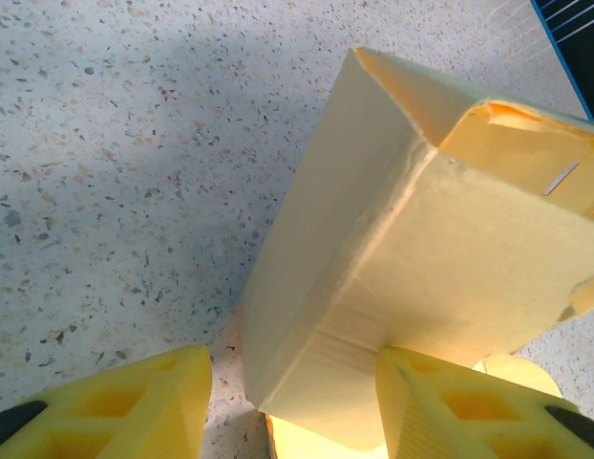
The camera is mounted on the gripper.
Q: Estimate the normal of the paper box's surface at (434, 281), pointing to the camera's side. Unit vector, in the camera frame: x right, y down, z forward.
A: x=-0.02, y=0.57, z=-0.82
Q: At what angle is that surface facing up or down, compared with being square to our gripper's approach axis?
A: Down by 8°
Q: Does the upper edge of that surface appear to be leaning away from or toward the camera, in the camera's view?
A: Toward the camera
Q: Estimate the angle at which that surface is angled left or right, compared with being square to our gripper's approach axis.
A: Left by 1°
